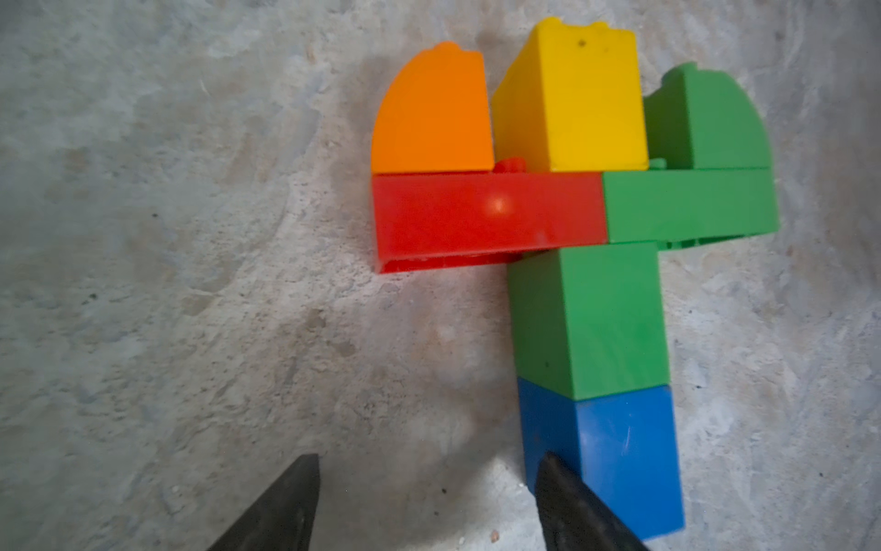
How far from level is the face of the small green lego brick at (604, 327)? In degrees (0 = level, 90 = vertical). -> 5°
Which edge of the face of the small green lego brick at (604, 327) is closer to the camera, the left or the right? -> left
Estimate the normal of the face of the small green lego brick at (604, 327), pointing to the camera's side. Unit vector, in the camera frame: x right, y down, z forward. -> x=0.22, y=-0.16, z=-0.96
